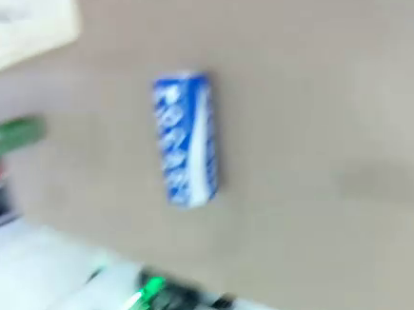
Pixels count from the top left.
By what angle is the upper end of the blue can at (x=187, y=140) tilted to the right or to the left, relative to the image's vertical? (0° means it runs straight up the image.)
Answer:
To the left by 8°
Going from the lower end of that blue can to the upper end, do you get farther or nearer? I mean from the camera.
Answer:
Nearer
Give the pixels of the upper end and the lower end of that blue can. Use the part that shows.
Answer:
(x=178, y=72) and (x=196, y=207)
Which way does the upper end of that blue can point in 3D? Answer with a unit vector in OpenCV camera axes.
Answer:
x=-0.12, y=-0.97, z=-0.20
